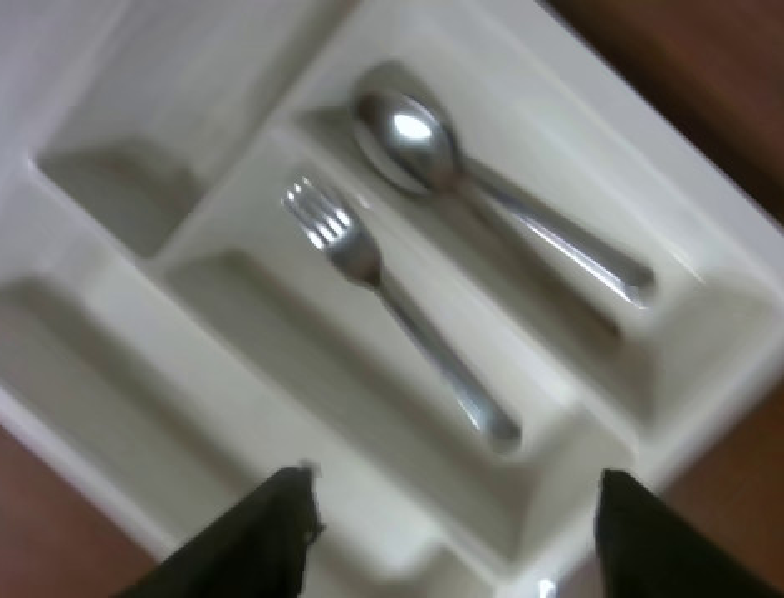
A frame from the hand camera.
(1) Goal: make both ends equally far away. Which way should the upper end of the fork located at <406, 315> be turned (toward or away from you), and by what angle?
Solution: turn it away from me by 6°
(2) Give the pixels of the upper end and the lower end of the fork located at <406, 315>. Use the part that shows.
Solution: <293, 181> and <517, 447>
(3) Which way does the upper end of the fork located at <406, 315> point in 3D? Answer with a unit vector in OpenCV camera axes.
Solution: x=-0.64, y=-0.76, z=-0.06
